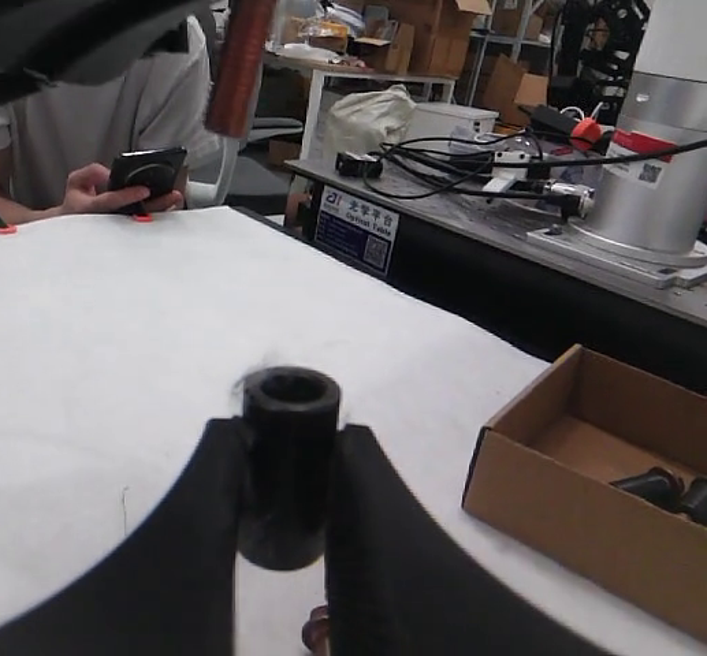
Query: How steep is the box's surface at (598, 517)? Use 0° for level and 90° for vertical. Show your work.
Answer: Normal (right, down, forward): x=-0.52, y=0.25, z=-0.81
Up: x=0.17, y=-0.89, z=-0.42
Result: 88°
